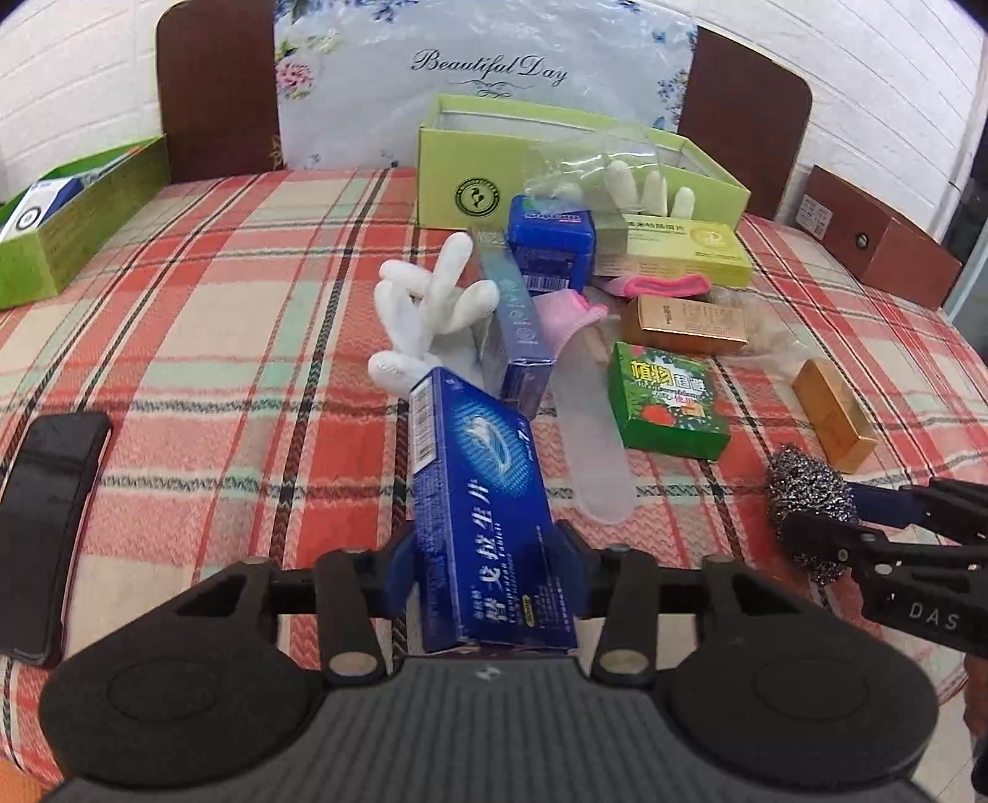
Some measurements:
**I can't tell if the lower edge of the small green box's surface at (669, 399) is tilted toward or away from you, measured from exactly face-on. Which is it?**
toward

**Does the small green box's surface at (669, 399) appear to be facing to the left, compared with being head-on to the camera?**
nope

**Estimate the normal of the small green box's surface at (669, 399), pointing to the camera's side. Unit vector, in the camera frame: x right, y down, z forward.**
x=0.14, y=-0.70, z=-0.70

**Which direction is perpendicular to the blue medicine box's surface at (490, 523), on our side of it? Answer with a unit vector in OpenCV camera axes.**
x=0.60, y=-0.61, z=-0.51

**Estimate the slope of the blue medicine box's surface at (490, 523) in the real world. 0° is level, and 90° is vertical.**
31°

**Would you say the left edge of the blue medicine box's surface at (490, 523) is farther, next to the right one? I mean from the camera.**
nope

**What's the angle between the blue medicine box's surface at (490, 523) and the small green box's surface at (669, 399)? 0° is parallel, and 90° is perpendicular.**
30°

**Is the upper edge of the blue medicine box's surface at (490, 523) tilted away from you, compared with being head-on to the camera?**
yep

